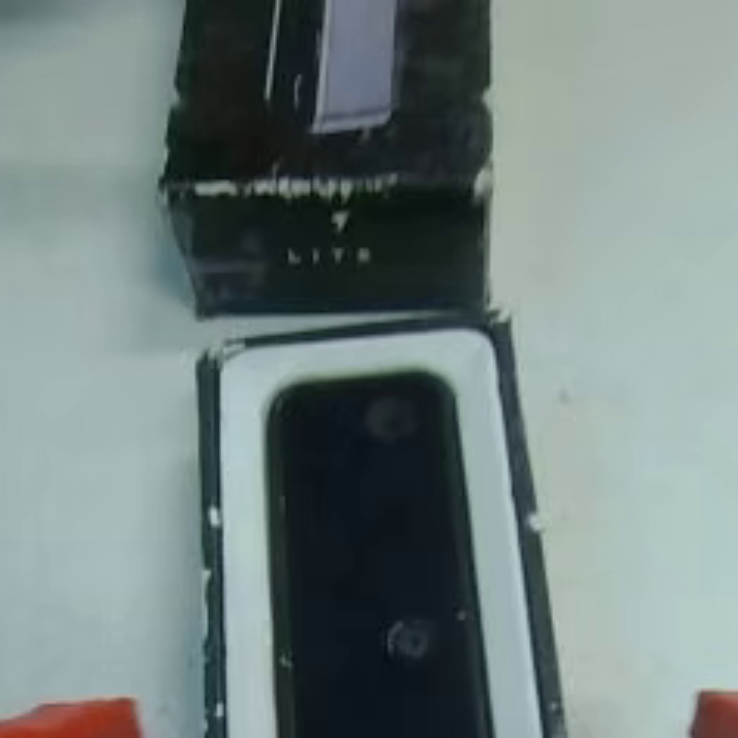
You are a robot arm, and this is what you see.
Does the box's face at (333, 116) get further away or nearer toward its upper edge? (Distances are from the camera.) further away
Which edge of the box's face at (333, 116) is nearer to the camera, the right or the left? the right edge
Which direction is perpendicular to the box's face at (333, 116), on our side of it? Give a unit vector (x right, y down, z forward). [-0.07, -0.63, -0.77]
